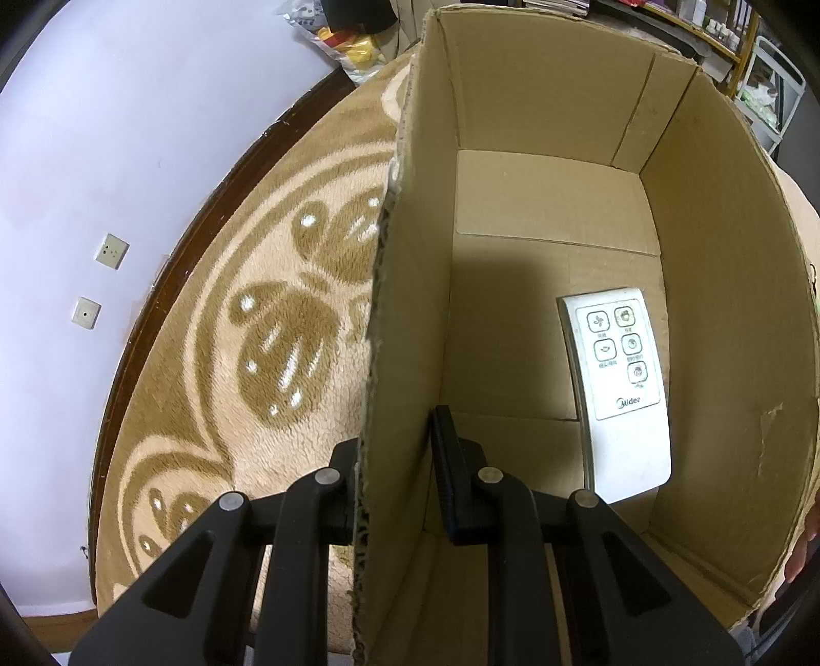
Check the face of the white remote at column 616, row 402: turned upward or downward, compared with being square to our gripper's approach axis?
upward
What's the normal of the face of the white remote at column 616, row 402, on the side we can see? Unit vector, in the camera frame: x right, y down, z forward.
[-0.19, -0.21, -0.96]
